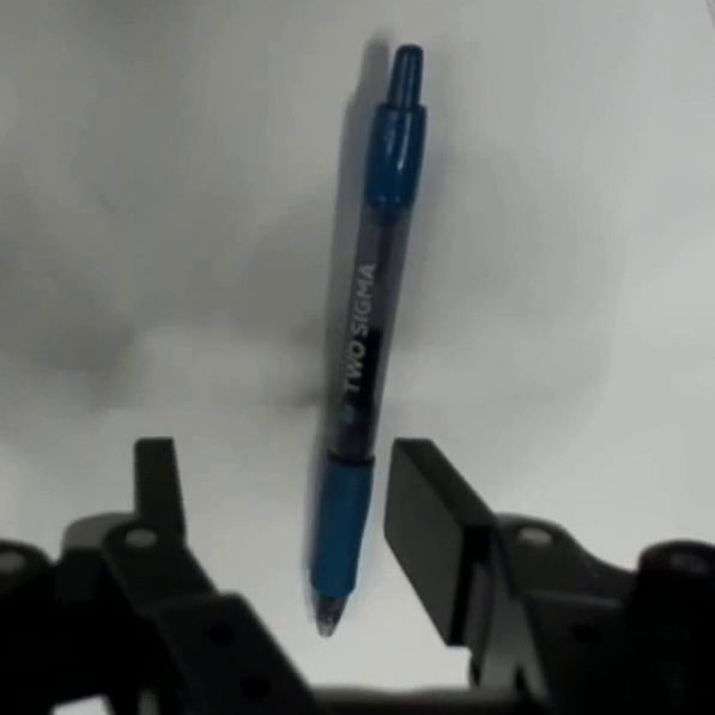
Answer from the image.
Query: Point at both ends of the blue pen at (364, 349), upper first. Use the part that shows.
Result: (408, 45) and (324, 636)
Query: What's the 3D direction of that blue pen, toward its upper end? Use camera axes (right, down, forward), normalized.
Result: (0.12, -0.94, -0.31)
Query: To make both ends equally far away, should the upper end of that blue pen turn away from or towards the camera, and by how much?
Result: Turn it away from the camera by 20°.
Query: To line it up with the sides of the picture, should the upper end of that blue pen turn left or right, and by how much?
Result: Turn it left by 8°.
